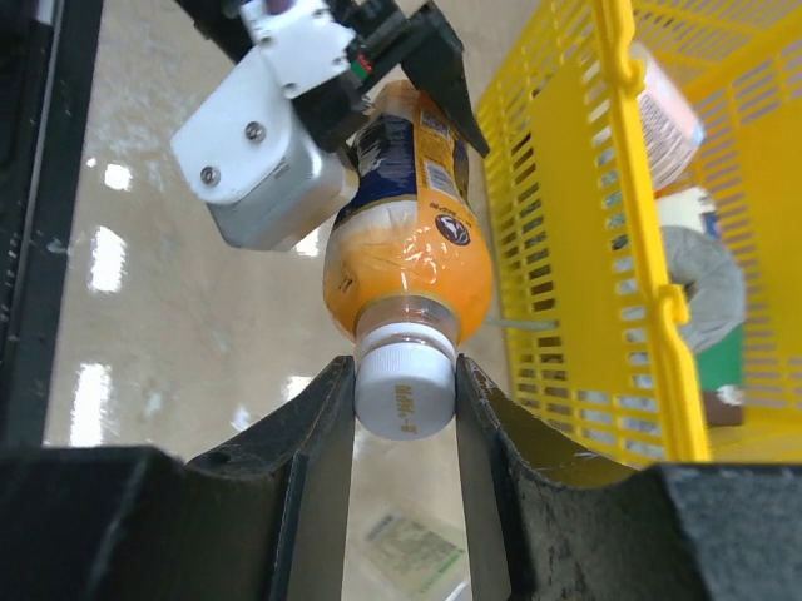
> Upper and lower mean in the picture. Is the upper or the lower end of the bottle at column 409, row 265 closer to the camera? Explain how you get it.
Ends: lower column 406, row 439; upper column 413, row 82
Axis, upper to lower (right, down, forward): (-0.02, 0.77, -0.64)
Result: lower
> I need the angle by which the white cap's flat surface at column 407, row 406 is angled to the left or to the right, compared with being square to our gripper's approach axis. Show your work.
Normal (right, down, forward): (-0.02, 0.53, -0.85)
Fingers: (0.01, -0.76, 0.65)
Result: 0°
